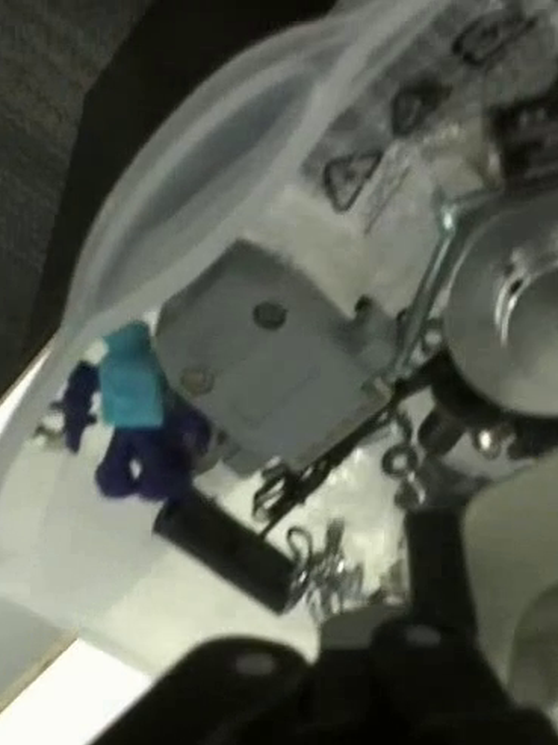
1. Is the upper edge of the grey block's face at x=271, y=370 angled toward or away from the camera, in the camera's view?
Toward
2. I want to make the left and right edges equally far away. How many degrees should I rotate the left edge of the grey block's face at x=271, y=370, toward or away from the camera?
Turn it toward the camera by 2°
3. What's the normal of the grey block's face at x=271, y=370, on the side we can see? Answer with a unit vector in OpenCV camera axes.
[-0.03, 0.48, -0.88]
